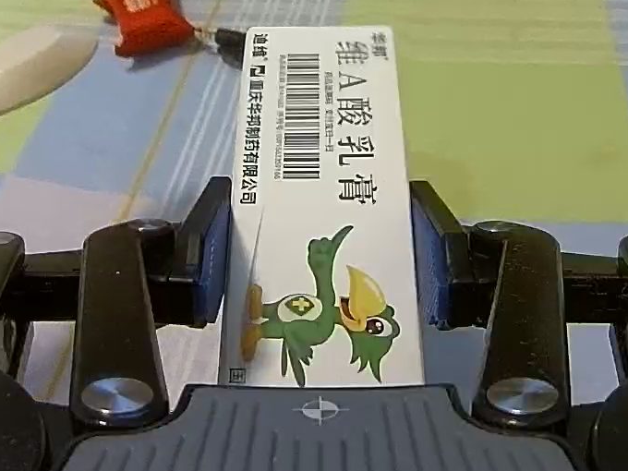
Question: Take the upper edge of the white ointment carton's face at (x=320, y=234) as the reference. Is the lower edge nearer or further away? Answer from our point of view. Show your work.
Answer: Normal (right, down, forward): [-0.02, -0.47, -0.88]
Result: Nearer.

